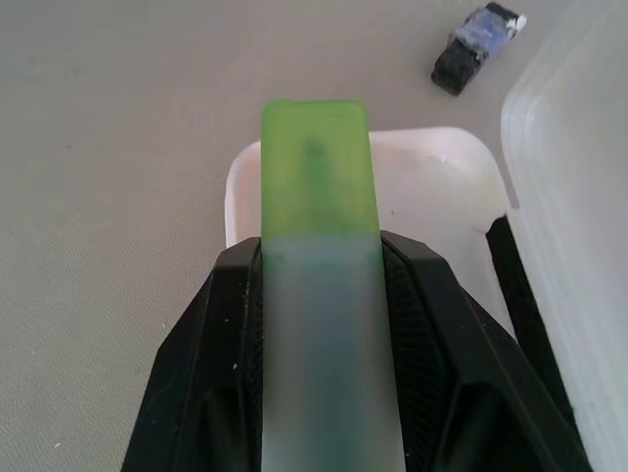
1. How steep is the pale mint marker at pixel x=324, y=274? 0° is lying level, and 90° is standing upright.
3°
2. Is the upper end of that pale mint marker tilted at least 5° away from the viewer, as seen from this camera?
yes
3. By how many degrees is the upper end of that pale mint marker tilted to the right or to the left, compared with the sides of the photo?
to the left by 1°
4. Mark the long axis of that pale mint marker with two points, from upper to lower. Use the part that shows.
x=319, y=98 and x=328, y=471
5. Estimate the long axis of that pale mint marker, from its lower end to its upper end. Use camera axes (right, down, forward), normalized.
x=-0.01, y=-0.94, z=0.33
